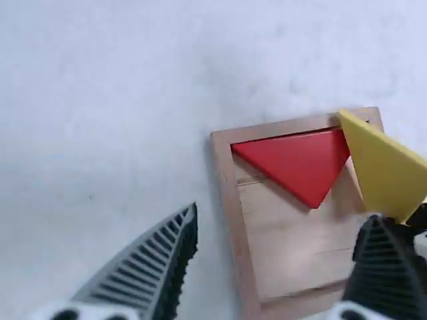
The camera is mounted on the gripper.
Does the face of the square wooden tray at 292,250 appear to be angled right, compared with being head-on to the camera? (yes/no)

Yes

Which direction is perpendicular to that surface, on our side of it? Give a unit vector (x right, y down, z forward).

x=0.21, y=-0.06, z=-0.98

